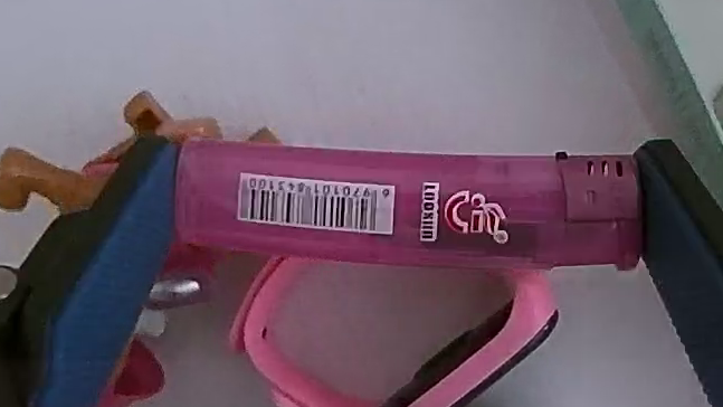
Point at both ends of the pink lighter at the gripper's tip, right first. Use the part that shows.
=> column 641, row 211 and column 174, row 191
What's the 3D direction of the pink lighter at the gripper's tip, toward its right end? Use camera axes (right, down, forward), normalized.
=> [0.99, 0.06, -0.15]
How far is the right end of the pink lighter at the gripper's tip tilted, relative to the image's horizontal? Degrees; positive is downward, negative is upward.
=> 3
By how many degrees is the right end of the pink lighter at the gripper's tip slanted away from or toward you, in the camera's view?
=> 5 degrees toward me.
